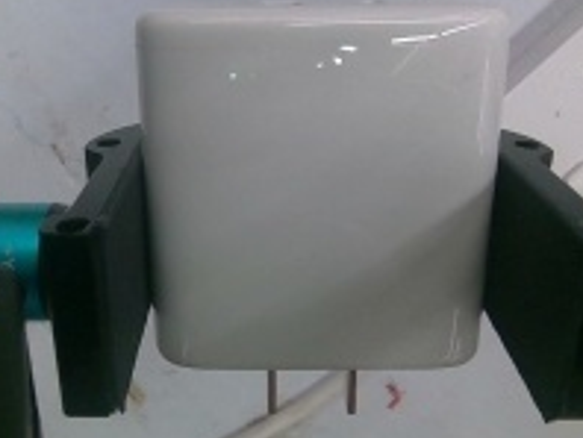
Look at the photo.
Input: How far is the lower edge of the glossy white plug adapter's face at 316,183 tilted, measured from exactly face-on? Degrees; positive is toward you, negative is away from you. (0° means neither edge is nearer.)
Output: -17
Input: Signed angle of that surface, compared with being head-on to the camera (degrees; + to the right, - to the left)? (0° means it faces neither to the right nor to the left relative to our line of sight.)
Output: 4
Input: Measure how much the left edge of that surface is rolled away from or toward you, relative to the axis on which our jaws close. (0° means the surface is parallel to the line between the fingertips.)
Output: 1 deg away
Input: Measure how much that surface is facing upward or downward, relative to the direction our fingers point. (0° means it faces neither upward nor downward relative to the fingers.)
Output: 2 deg up
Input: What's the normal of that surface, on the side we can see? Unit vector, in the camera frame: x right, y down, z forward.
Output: x=0.03, y=0.34, z=-0.94
